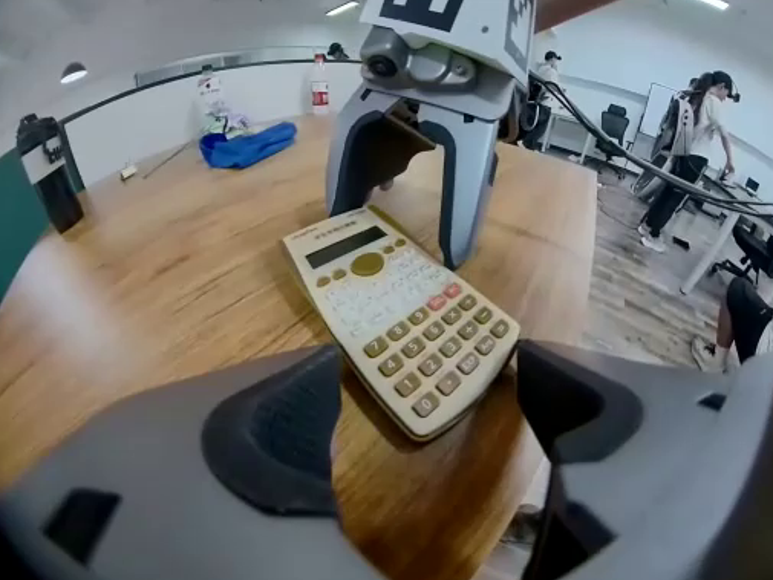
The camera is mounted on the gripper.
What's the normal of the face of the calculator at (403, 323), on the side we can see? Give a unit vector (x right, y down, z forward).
(-0.07, -0.59, -0.80)
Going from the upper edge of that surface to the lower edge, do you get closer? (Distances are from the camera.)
Yes
